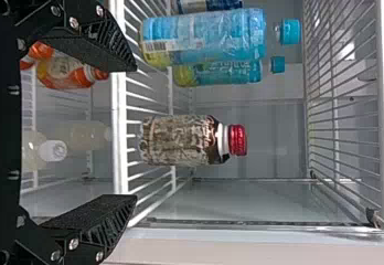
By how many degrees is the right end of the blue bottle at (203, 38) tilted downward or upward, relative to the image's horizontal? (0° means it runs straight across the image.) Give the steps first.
Ends: right (265, 32); left (139, 44)
Result: 6 degrees upward
